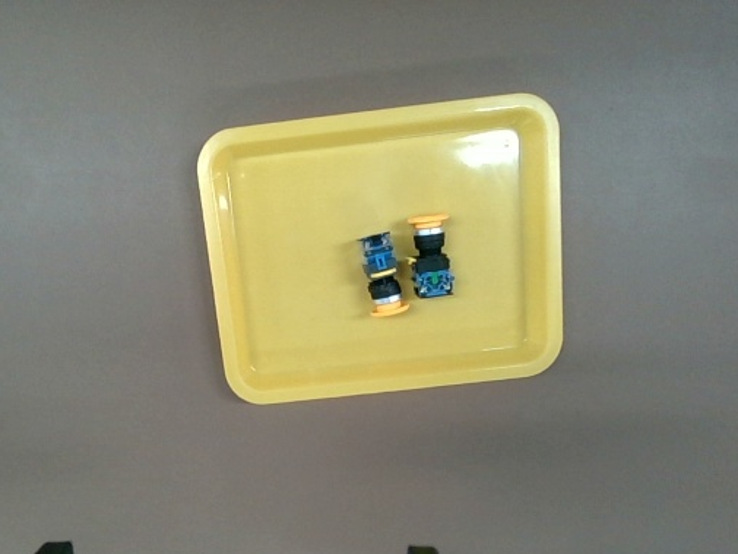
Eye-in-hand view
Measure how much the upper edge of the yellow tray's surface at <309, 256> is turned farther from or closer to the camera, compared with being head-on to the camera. 2° closer
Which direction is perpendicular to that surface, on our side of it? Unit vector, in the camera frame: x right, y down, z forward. x=0.12, y=0.07, z=-0.99
